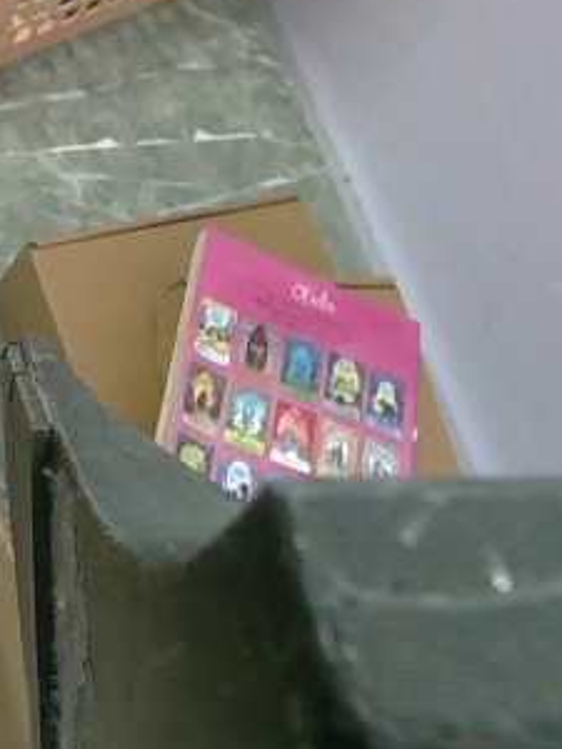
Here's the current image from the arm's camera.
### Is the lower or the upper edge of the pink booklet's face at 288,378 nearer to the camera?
lower

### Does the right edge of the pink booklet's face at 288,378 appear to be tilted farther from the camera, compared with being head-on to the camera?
yes

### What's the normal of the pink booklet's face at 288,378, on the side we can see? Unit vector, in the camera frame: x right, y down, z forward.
[0.54, -0.33, -0.78]

